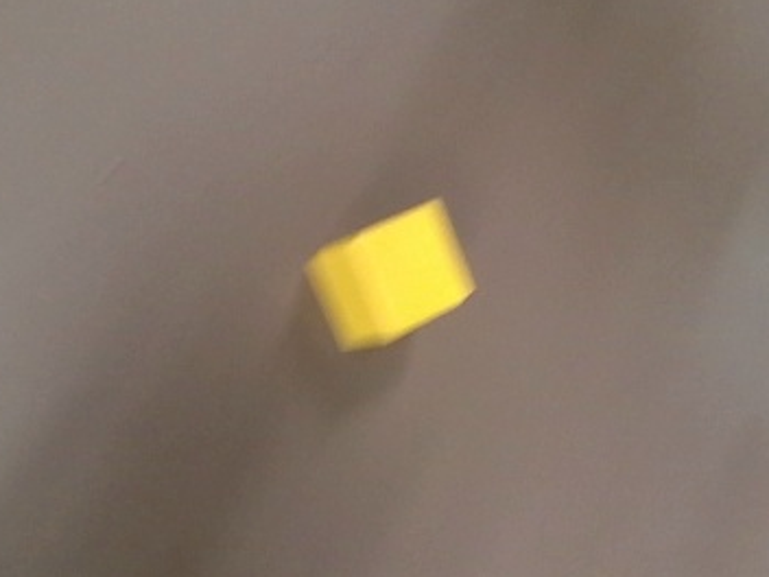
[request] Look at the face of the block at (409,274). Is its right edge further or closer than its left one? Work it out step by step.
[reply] Normal (right, down, forward): (0.43, -0.08, -0.90)
Result: Further
